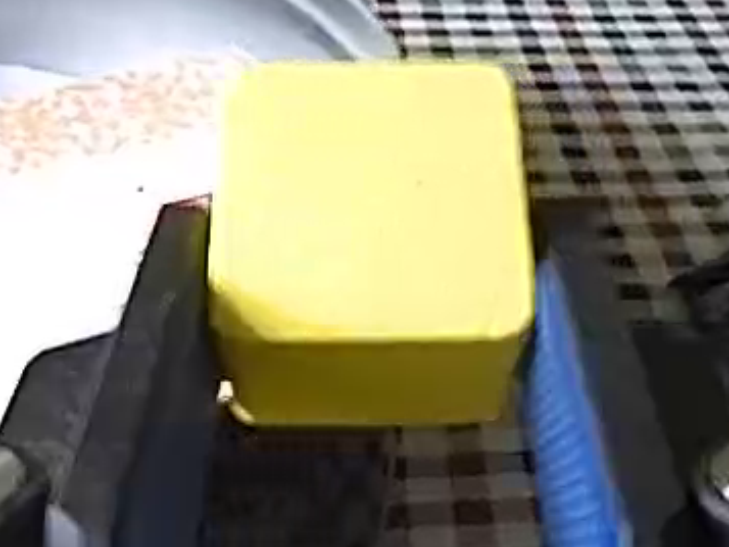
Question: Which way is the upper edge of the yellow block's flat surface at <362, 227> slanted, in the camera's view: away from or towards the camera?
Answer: Away

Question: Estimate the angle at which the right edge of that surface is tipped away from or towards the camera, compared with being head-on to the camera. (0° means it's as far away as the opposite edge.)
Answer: Towards by 1°

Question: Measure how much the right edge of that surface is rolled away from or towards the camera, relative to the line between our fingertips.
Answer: Towards by 1°

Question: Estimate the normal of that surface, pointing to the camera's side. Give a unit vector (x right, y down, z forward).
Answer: x=-0.01, y=-0.45, z=-0.89

